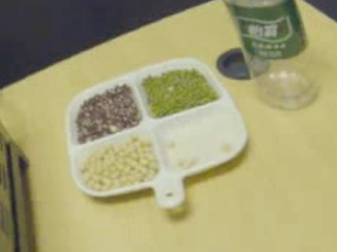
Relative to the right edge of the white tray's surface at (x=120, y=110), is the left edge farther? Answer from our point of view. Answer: yes
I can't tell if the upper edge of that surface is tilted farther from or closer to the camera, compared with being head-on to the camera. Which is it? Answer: farther from the camera
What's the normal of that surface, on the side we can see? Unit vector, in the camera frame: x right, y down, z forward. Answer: x=-0.24, y=-0.69, z=-0.69
